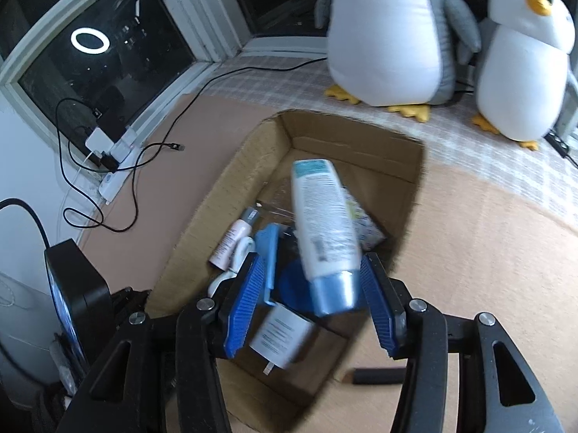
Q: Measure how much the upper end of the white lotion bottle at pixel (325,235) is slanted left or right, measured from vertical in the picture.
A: 12 degrees left
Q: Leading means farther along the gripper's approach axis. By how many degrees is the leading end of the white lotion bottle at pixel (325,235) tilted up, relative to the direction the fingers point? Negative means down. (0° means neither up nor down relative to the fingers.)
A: 44
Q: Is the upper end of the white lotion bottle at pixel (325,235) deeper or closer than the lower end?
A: deeper
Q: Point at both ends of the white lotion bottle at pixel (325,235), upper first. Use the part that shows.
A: (308,158) and (342,312)
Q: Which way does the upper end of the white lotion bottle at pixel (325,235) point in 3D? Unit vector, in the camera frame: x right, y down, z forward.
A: (-0.13, -0.88, 0.45)
